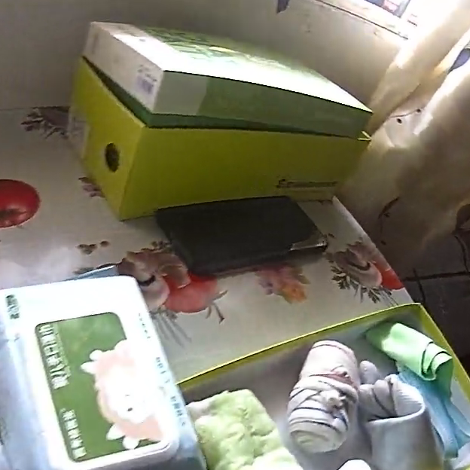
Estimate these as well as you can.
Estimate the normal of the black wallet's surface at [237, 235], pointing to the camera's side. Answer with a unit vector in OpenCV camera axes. x=0.36, y=-0.69, z=-0.63
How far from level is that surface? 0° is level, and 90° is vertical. 1 degree
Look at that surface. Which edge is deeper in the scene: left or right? the right edge
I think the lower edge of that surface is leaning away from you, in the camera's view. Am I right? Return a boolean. false
